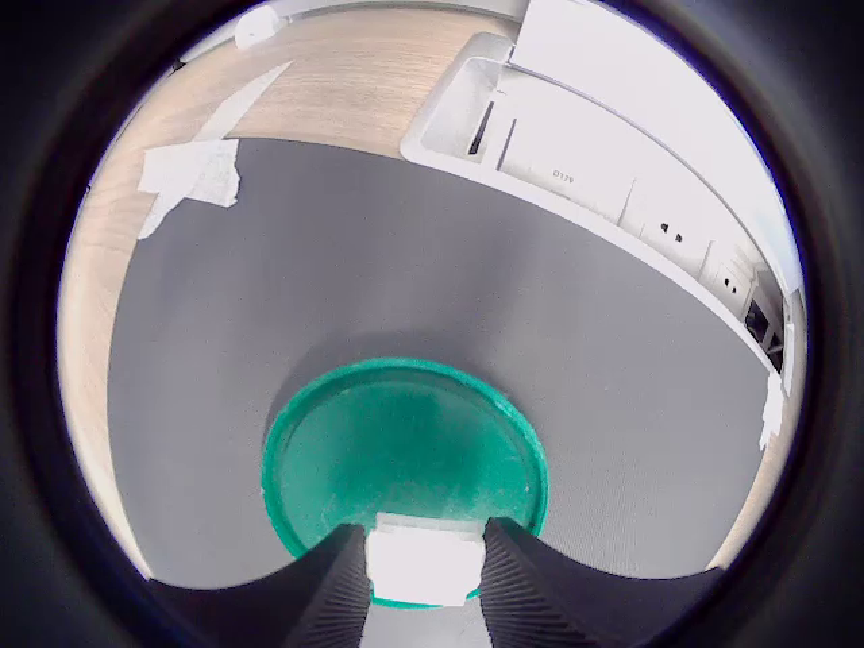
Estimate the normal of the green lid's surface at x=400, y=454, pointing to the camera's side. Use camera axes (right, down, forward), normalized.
(0.02, -0.08, -1.00)
